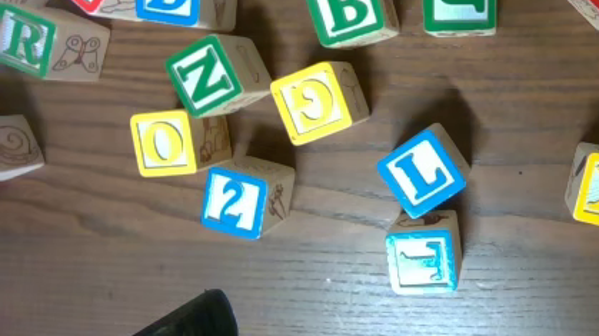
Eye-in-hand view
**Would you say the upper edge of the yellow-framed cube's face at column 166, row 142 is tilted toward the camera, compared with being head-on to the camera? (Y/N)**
Y

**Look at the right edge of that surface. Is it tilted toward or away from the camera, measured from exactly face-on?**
toward the camera

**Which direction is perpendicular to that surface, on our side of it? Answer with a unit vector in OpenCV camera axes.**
(-0.41, 0.21, -0.89)

